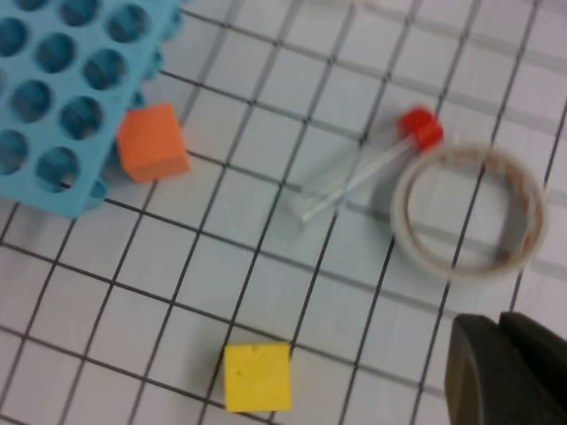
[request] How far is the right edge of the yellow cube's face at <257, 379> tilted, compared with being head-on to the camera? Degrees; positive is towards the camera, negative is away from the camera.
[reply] 5
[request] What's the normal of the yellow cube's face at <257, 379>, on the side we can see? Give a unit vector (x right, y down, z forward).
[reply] x=-0.04, y=-0.23, z=-0.97
